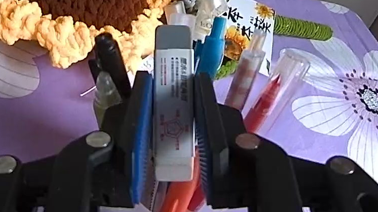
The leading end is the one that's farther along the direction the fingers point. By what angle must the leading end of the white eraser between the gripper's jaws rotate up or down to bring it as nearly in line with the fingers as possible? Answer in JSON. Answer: {"turn": "down", "degrees": 45}
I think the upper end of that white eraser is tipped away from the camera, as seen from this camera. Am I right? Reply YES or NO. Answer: YES
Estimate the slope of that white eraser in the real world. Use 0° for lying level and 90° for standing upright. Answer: 23°.
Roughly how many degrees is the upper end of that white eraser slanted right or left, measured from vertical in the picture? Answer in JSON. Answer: {"direction": "none", "degrees": 0}
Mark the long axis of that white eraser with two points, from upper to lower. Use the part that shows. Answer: <173, 25> and <174, 181>
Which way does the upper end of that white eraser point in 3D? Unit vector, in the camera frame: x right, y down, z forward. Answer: x=-0.02, y=-0.98, z=0.19
